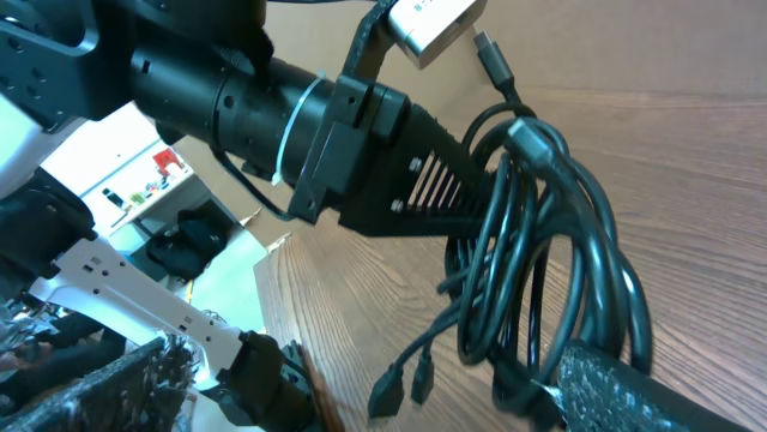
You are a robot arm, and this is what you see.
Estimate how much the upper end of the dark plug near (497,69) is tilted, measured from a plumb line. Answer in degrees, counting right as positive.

-5

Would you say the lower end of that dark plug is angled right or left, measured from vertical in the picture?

Right.

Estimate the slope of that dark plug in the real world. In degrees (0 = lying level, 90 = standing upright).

64°.

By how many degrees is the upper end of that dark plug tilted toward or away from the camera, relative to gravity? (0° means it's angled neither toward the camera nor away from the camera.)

26° away from the camera.

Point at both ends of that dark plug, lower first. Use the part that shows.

(515,103) and (480,34)

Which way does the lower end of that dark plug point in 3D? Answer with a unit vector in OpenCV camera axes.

x=0.47, y=0.88, z=0.06

